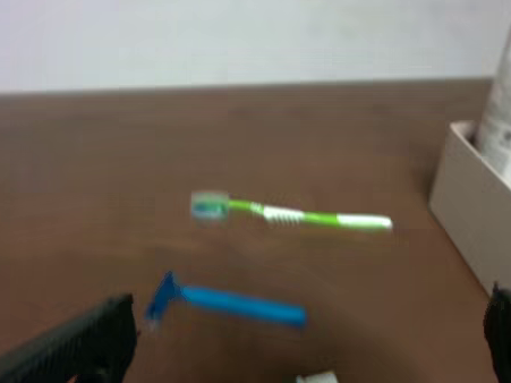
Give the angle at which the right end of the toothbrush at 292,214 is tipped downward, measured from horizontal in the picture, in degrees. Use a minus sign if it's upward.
7
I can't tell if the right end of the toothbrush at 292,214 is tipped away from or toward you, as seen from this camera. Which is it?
Toward me
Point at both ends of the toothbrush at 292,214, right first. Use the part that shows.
392,227 and 191,201
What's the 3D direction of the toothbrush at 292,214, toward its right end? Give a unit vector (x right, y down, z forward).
(0.96, 0.12, -0.26)
